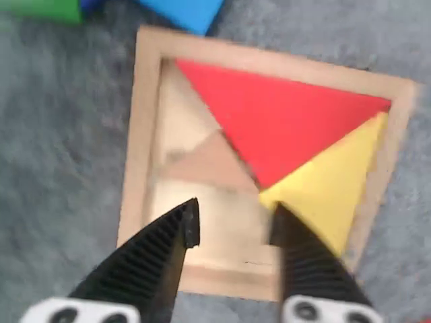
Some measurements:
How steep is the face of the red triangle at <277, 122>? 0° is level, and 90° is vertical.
1 degree
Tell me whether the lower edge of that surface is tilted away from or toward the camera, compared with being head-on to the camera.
away from the camera
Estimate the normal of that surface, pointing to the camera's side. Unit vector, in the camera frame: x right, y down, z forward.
x=0.06, y=0.29, z=-0.96
